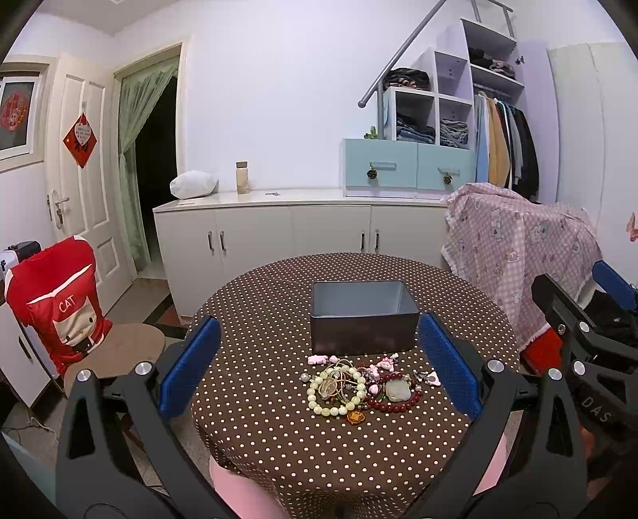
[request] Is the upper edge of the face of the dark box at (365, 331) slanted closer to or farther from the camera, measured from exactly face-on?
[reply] Closer
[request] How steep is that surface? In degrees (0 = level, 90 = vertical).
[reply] 90 degrees
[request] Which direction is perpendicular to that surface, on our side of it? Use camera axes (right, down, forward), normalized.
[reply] (-0.01, 0.39, -0.92)
